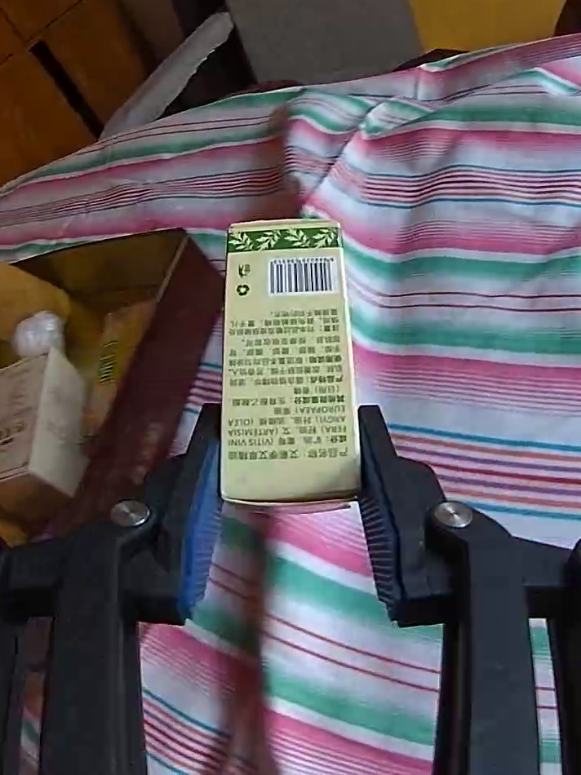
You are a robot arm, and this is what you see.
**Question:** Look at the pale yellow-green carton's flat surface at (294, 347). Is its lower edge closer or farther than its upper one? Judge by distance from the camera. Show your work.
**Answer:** Normal (right, down, forward): x=-0.03, y=-0.29, z=-0.96
Result: Closer.

